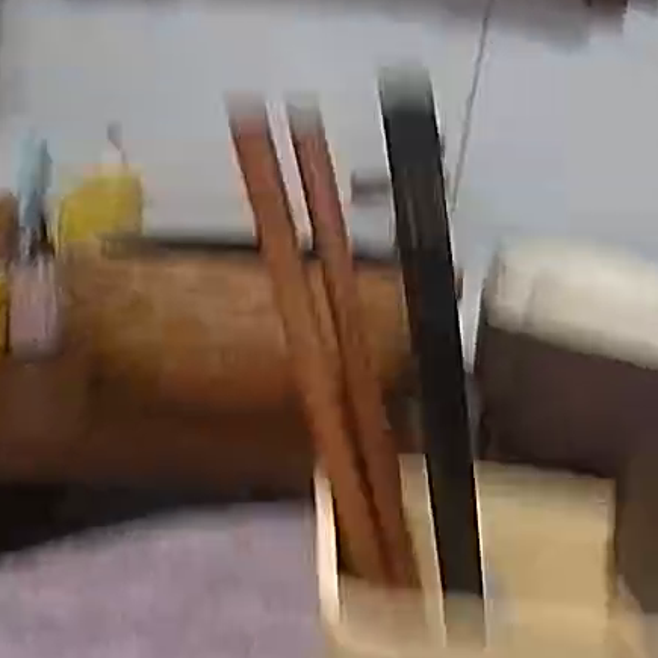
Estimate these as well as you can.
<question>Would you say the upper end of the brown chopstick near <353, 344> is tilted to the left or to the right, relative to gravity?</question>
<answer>left</answer>
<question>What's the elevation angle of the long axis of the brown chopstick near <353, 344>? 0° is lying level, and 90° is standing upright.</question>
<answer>69°</answer>
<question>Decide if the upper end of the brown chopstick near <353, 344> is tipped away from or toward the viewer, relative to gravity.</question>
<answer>away</answer>
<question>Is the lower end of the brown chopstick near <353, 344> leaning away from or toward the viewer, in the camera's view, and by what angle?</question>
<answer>2° away</answer>
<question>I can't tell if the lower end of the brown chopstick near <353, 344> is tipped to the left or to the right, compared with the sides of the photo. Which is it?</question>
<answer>right</answer>
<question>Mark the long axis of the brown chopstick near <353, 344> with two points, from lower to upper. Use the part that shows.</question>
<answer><405, 589> and <301, 102></answer>
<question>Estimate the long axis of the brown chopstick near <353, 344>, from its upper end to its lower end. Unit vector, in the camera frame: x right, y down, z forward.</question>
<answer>x=0.21, y=0.98, z=0.01</answer>
